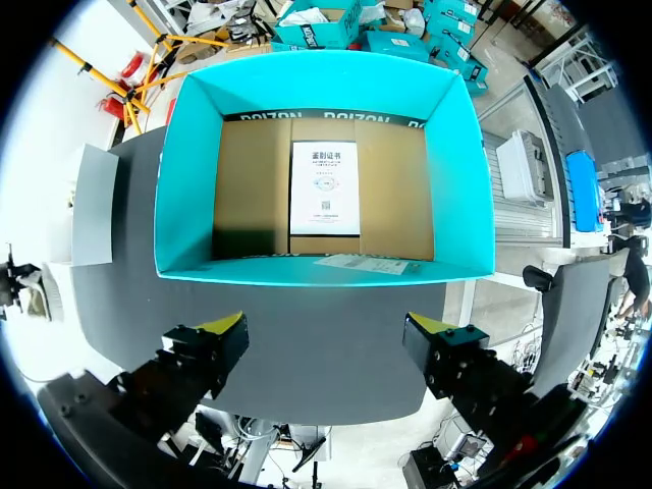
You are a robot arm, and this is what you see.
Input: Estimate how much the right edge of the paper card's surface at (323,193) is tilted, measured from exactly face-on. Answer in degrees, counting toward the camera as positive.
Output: 1
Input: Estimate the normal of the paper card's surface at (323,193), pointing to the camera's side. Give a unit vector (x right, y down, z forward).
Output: x=0.00, y=0.04, z=-1.00
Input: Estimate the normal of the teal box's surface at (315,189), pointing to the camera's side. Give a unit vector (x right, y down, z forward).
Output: x=0.00, y=0.03, z=-1.00
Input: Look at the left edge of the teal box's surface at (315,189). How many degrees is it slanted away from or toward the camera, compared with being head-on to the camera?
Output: 3 deg away
